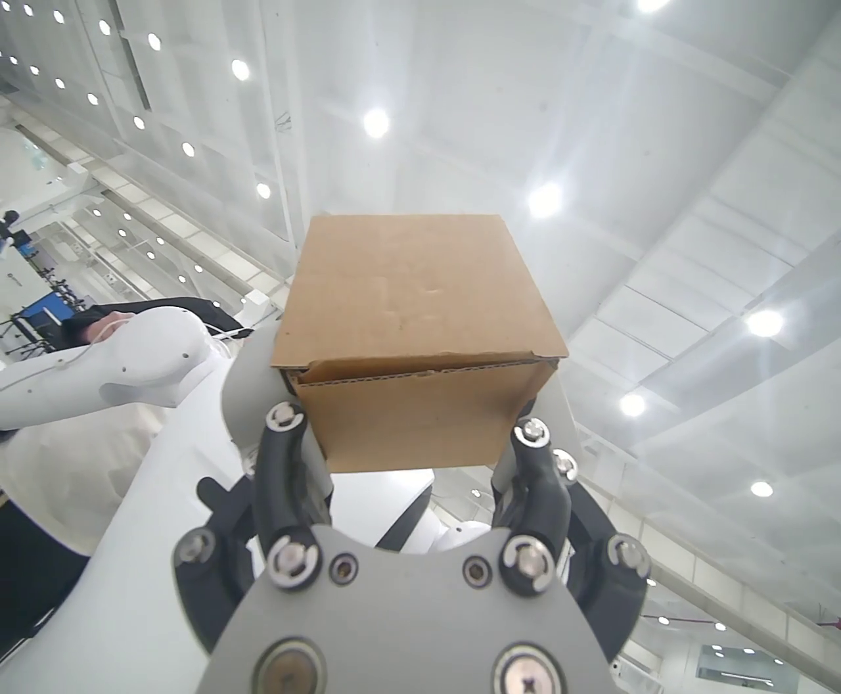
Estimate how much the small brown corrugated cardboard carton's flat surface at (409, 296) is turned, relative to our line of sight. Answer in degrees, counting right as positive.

0

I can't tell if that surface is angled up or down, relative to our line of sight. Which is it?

Up

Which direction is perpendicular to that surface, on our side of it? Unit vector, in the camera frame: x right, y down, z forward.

x=0.03, y=-0.67, z=-0.74

